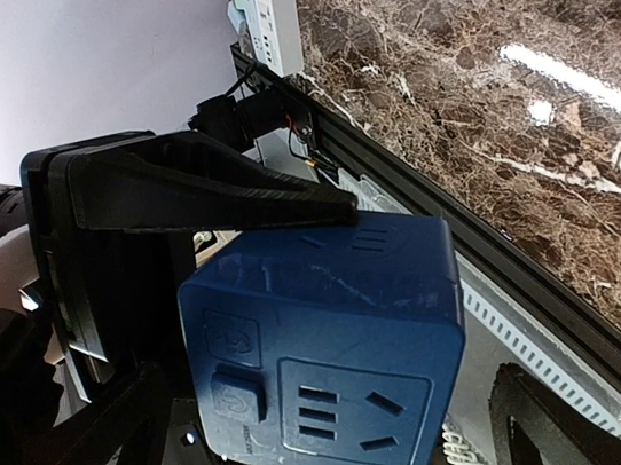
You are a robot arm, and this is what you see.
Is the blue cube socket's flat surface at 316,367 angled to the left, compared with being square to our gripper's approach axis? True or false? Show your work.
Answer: Normal (right, down, forward): x=-0.28, y=0.33, z=-0.90
Fingers: x=0.05, y=-0.52, z=0.85
Result: True.
